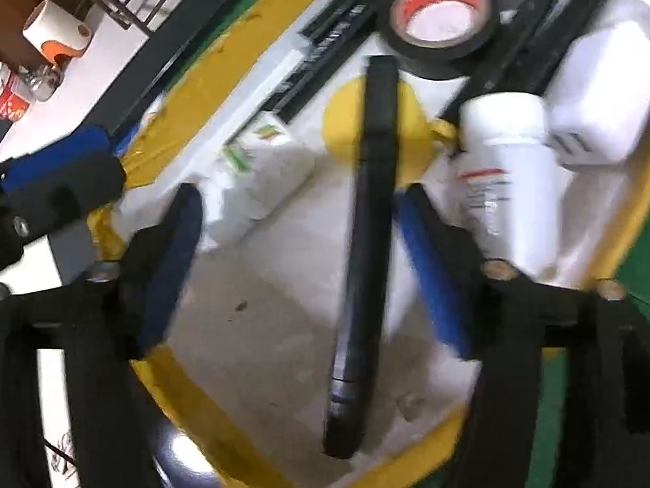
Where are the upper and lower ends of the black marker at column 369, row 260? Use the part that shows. column 381, row 55 and column 342, row 459
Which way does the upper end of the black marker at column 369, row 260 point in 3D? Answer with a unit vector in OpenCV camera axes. x=0.10, y=-1.00, z=0.00
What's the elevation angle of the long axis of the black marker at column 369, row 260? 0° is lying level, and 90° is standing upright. 10 degrees
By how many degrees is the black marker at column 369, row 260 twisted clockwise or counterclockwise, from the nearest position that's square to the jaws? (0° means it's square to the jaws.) clockwise by 7 degrees
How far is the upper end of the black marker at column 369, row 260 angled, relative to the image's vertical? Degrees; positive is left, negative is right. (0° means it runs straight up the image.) -6
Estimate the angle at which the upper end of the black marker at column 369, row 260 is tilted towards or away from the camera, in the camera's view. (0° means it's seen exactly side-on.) towards by 3 degrees
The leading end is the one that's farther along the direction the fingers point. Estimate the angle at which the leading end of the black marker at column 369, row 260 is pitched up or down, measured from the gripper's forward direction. up by 53 degrees
